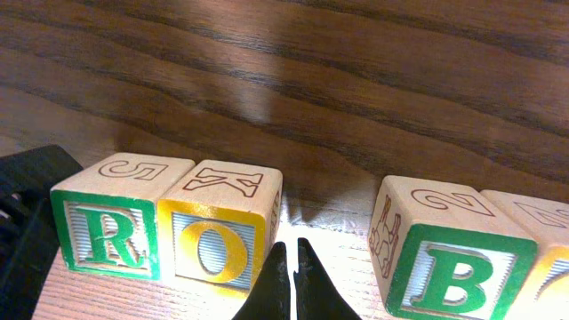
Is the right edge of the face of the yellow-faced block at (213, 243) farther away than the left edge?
no
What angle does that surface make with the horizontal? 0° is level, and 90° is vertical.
1°
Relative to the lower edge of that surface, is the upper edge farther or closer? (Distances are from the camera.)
closer
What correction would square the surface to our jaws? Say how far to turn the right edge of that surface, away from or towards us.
turn it 5° away from us
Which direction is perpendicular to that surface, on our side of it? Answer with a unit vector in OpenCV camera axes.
[-0.09, 0.33, -0.94]
